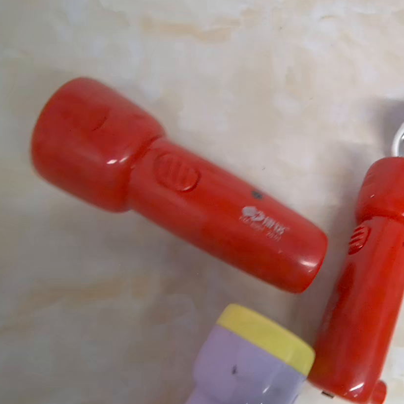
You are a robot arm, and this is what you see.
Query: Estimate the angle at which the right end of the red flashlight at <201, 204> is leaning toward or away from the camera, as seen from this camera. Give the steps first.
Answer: Ends: right <318, 270>; left <40, 114>
Axis, left to right (right, down, forward): x=0.88, y=0.46, z=-0.11
Result: toward by 7°
